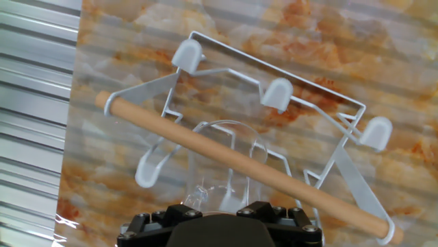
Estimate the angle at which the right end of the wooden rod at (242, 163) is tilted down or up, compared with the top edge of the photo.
down by 25°

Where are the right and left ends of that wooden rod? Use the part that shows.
(387, 232) and (112, 102)

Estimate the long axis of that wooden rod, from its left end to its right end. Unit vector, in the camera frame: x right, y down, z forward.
x=0.90, y=0.42, z=-0.06

